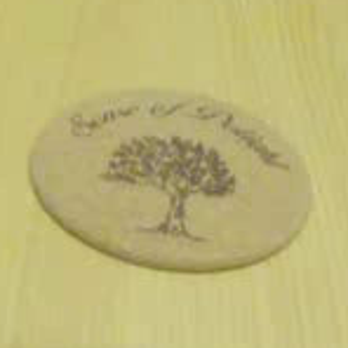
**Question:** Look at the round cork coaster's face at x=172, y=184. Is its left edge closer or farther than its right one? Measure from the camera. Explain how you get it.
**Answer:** Normal (right, down, forward): [0.17, -0.72, -0.67]
Result: closer

